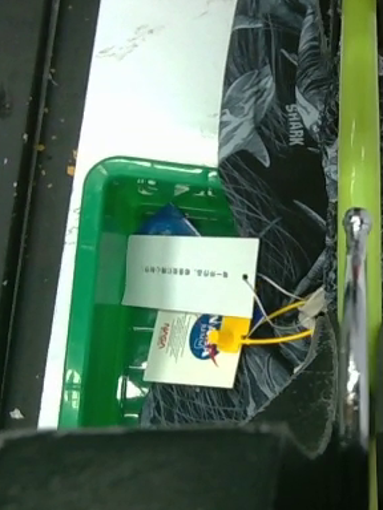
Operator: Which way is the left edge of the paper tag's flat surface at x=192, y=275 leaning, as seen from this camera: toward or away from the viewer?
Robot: away
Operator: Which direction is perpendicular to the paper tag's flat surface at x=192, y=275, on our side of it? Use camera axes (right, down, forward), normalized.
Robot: [-0.66, -0.08, -0.75]
